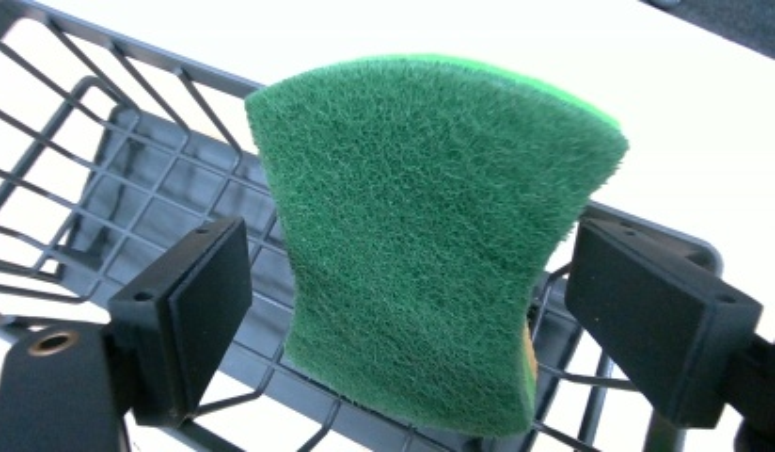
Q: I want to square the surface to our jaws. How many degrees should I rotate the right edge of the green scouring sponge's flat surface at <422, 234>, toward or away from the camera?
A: turn it away from the camera by 17 degrees
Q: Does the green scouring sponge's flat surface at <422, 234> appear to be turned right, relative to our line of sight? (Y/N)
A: N
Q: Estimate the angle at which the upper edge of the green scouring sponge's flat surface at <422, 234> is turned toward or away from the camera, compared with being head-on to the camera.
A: toward the camera by 27 degrees
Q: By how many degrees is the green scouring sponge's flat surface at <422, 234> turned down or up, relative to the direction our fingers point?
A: down by 9 degrees
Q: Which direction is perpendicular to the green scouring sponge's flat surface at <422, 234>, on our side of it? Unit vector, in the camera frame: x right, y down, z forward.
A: (-0.26, 0.43, -0.87)
